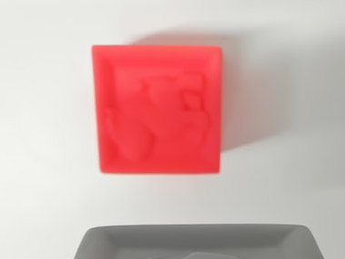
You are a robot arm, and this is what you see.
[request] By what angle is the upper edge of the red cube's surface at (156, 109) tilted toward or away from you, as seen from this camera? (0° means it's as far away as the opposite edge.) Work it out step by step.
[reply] Normal (right, down, forward): (-0.05, 0.12, -0.99)
Result: 4° toward
